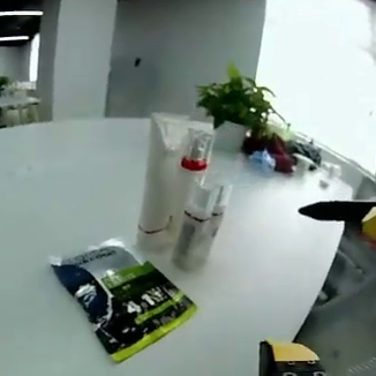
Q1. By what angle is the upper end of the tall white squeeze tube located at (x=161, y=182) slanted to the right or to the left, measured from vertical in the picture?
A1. 9° to the right

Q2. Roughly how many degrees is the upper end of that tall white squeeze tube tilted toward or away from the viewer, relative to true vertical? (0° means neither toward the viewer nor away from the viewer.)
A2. 1° away from the viewer

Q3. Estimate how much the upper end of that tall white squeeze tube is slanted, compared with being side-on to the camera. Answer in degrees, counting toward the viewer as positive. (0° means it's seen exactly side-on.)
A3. 23

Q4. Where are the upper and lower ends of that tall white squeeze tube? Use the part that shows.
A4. (x=170, y=115) and (x=149, y=249)

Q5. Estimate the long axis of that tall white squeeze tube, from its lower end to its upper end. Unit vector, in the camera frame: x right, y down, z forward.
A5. (0.20, -0.91, -0.37)

